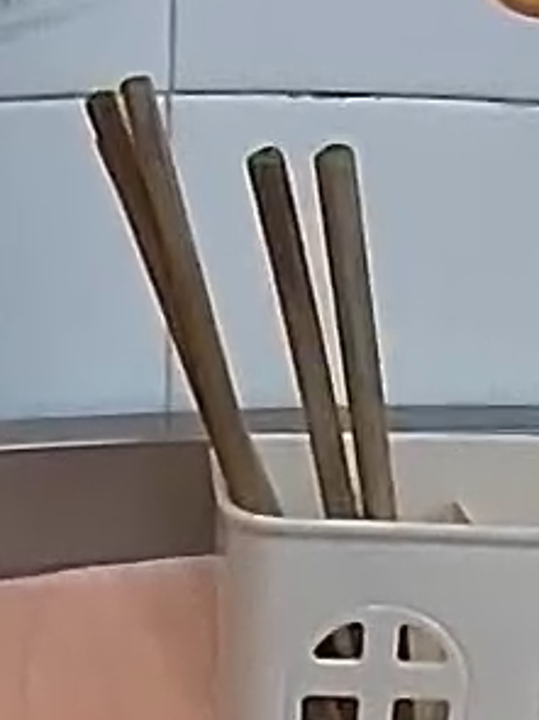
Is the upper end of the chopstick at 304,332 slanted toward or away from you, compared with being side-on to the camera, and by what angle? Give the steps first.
Ends: upper 263,146; lower 343,518
Axis, lower to upper (right, down, forward): [-0.18, -0.79, -0.59]
Result: Toward by 36 deg.
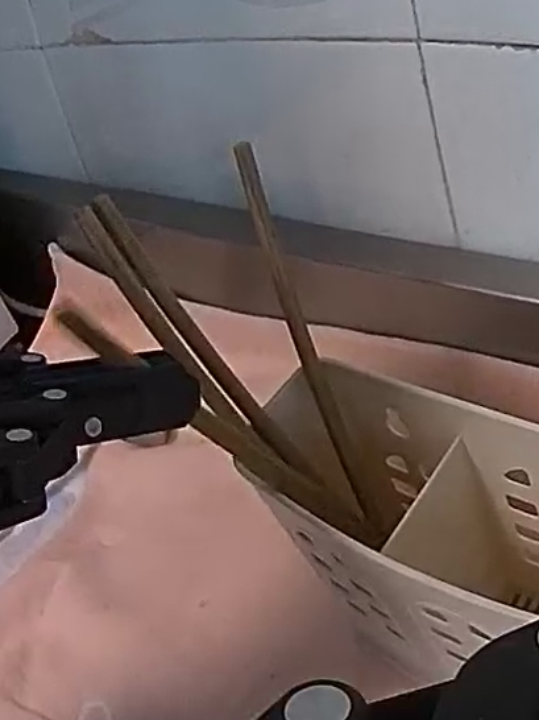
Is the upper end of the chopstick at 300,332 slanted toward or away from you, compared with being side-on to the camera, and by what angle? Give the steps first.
Ends: upper 239,141; lower 376,518
Axis, lower to upper (right, down, forward): [-0.36, -0.91, -0.18]
Result: Toward by 10 deg.
